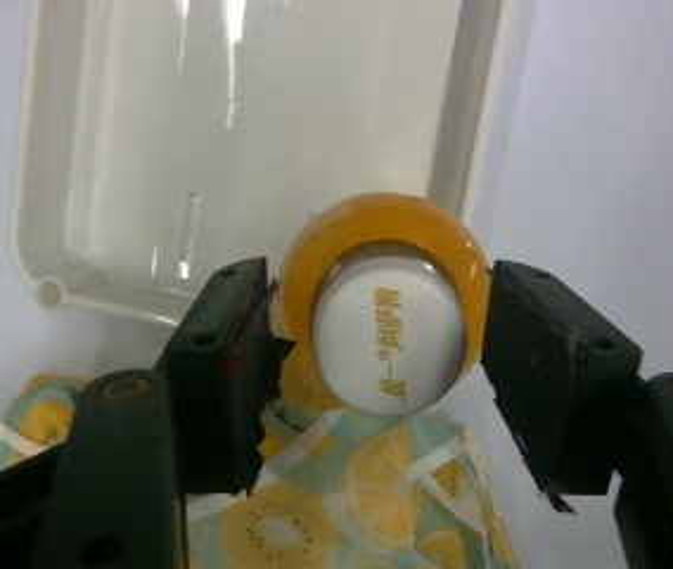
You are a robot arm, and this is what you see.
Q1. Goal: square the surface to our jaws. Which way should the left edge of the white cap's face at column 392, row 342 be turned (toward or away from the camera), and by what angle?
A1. Turn it toward the camera by 4°

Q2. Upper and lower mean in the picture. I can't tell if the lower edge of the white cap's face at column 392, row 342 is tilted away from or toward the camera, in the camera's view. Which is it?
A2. Away from the camera

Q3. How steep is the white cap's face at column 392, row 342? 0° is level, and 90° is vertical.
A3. 6°

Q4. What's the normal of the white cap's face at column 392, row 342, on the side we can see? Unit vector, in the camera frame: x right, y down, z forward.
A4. x=-0.06, y=0.24, z=-0.97

